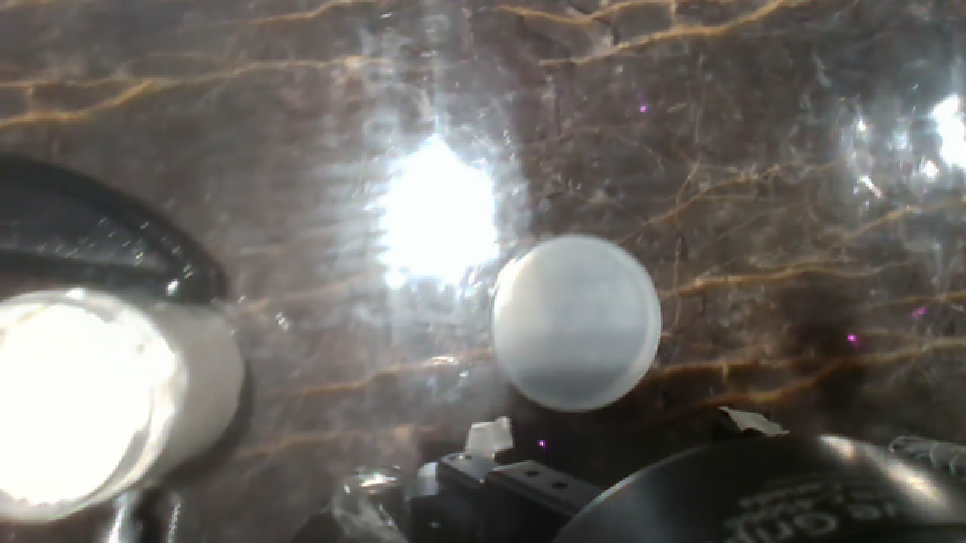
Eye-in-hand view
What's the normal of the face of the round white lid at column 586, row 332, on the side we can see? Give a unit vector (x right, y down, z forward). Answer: [-0.01, -0.08, -1.00]
